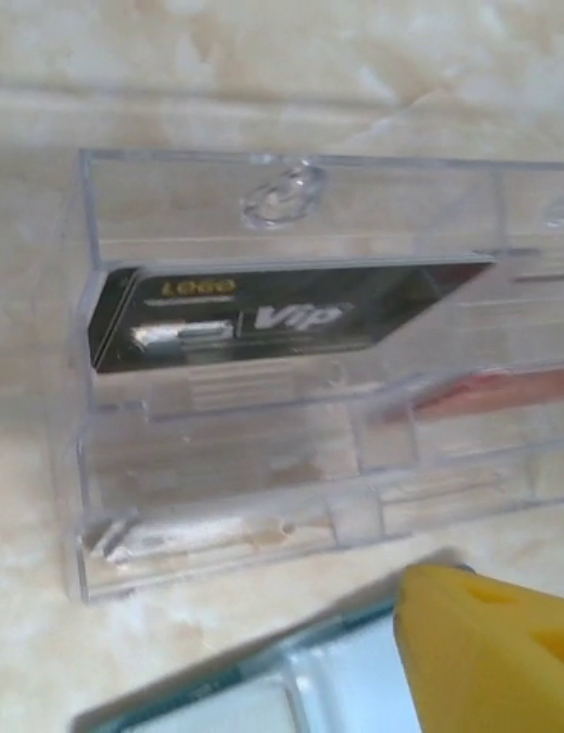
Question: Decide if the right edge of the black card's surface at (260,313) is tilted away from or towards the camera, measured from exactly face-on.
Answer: Away.

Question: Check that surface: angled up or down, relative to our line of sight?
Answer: Down.

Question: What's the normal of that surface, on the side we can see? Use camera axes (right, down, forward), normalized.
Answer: [0.26, 0.93, -0.28]

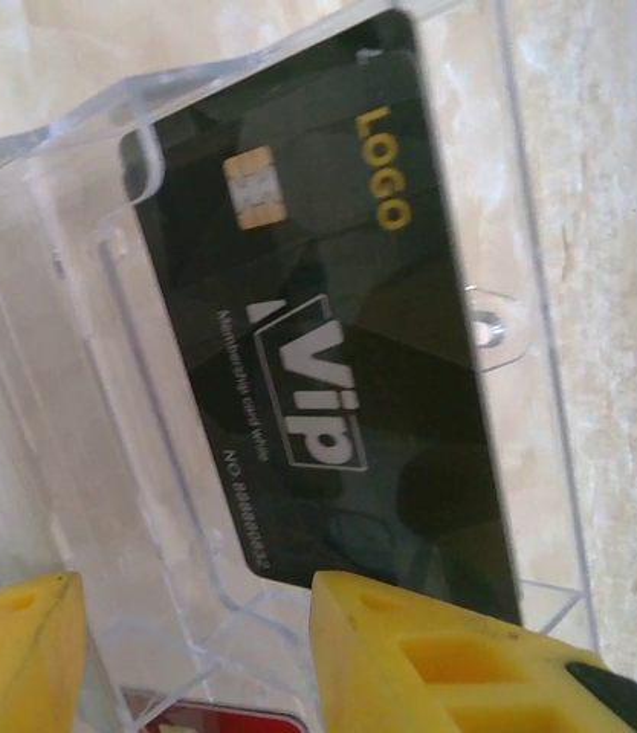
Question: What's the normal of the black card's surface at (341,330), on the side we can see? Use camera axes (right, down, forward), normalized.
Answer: [-0.47, 0.38, -0.80]

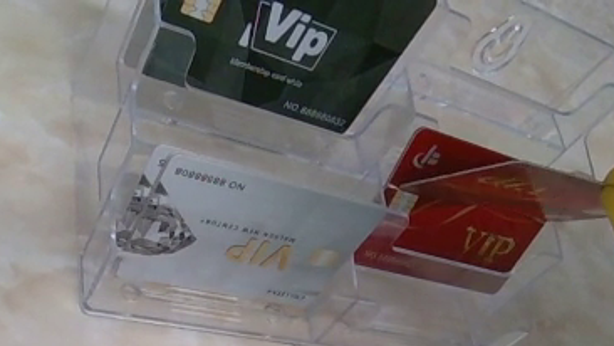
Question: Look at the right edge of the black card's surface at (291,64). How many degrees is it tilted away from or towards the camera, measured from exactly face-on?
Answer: 21° away.

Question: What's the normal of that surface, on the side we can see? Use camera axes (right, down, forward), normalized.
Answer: [0.32, 0.62, -0.72]

